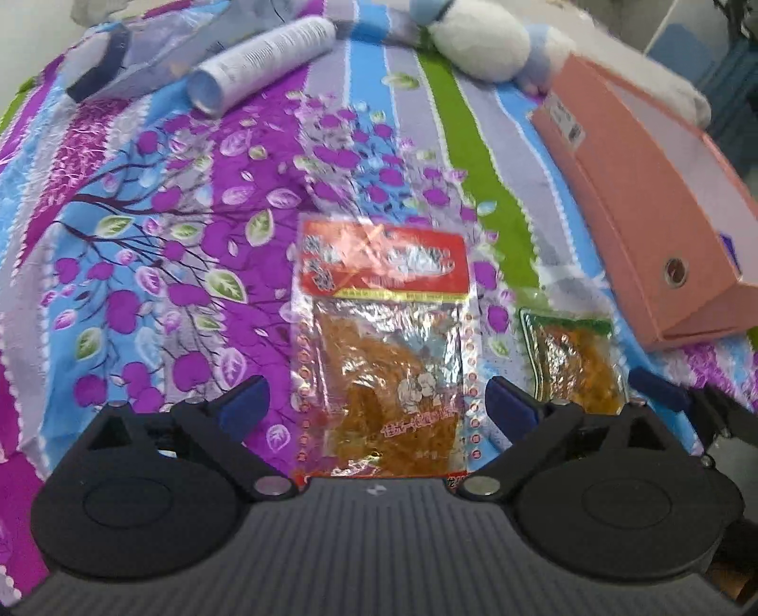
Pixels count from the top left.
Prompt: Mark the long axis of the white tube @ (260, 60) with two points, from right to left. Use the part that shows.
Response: (333, 24) and (192, 104)

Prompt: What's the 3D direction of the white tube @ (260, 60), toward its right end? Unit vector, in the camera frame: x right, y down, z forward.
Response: [0.44, -0.78, 0.44]

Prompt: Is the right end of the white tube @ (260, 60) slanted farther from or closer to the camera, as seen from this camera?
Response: farther from the camera

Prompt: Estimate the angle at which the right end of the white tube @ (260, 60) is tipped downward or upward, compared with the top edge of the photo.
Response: 29 degrees upward

